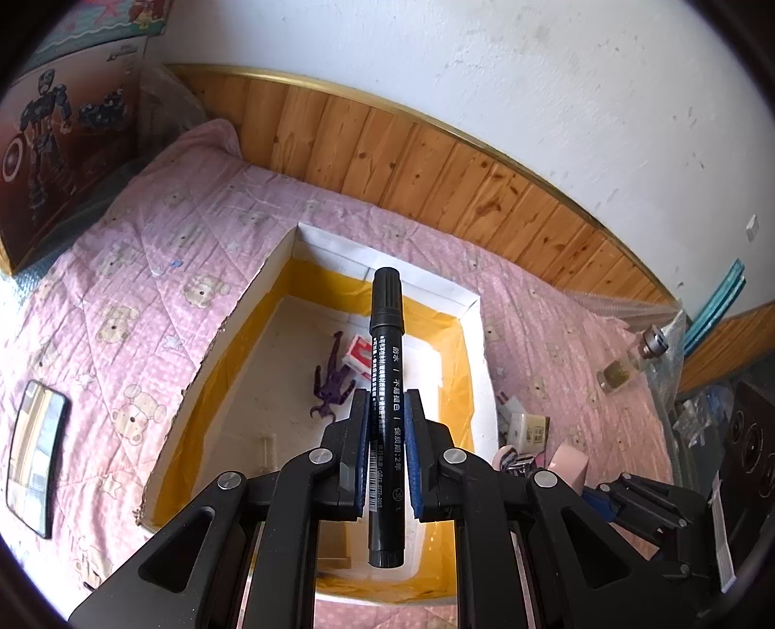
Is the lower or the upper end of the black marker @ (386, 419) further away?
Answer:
the upper end
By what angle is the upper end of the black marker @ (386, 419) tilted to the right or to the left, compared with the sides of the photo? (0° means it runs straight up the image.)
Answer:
0°
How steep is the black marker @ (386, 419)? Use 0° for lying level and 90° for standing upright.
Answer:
11°
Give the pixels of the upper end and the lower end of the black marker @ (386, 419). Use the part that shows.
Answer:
(386, 267) and (387, 568)
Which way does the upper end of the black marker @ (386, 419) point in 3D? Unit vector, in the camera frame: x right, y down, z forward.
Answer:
x=-0.01, y=-0.87, z=0.50
